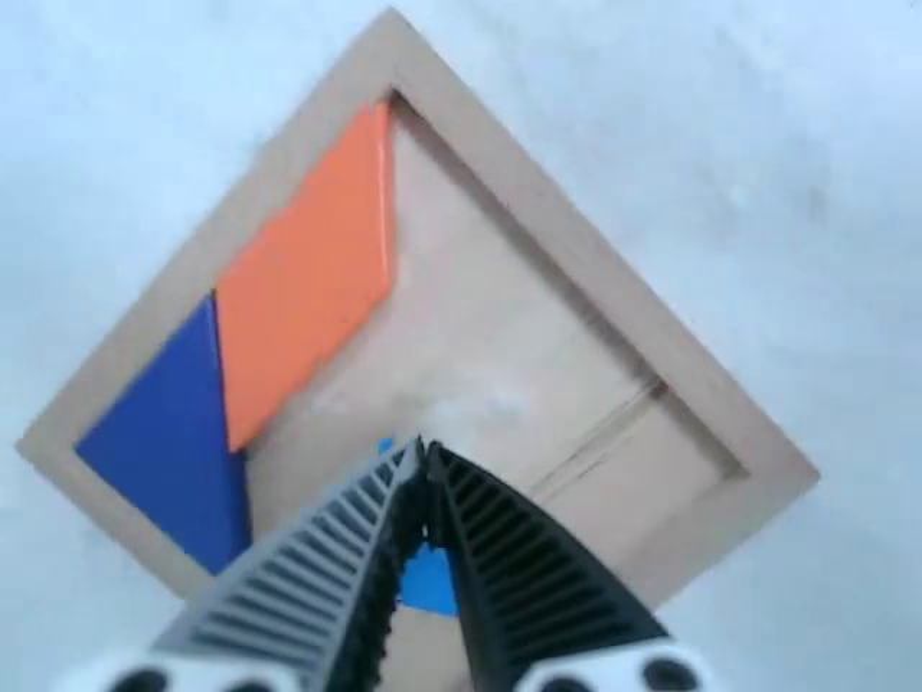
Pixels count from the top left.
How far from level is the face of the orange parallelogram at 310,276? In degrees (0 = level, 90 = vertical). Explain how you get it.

Normal (right, down, forward): [-0.04, 0.22, -0.97]
Up: [-0.02, 0.28, -0.96]
Result: 3°

